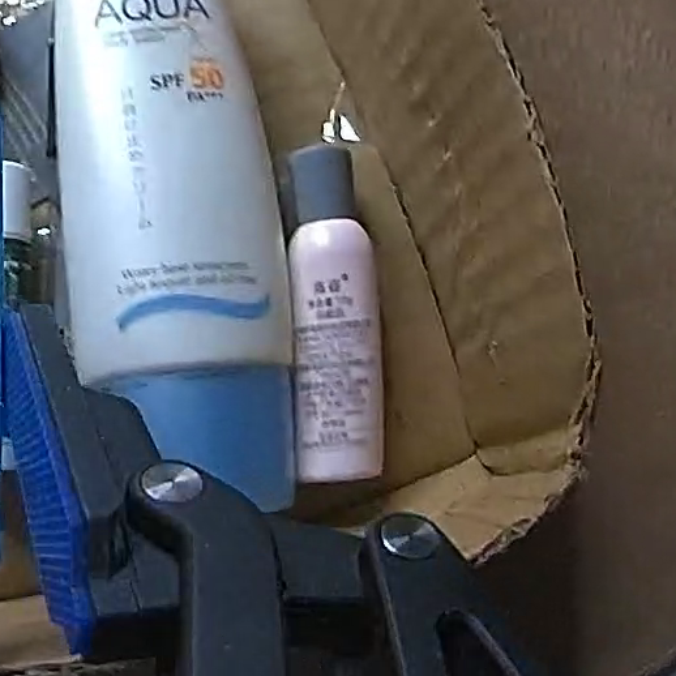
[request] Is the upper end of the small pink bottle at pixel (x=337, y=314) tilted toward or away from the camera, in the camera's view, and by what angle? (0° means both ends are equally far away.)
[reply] Away by 13°
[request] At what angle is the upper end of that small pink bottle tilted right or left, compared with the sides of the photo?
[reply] Left by 4°
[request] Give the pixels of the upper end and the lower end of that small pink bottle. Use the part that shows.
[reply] (x=318, y=143) and (x=342, y=484)
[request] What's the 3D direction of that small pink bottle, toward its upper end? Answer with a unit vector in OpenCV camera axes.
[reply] [-0.09, -0.98, 0.19]
